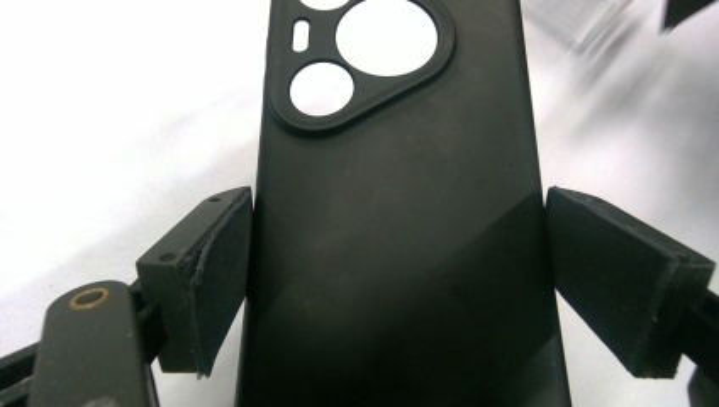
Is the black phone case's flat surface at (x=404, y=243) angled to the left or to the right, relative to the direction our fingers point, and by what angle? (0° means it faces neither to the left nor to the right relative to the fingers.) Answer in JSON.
{"direction": "left", "degrees": 4}
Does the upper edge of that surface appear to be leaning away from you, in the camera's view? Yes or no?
yes
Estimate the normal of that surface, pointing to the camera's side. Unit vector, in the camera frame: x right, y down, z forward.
[-0.07, -0.26, -0.96]
